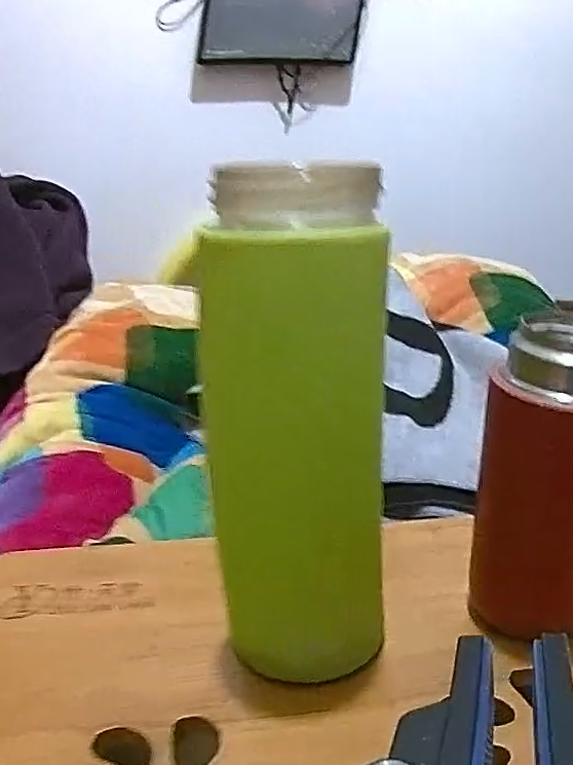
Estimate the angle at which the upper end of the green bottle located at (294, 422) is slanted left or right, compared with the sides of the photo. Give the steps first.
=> Ends: upper (302, 163); lower (313, 682)
Result: 1 degree left
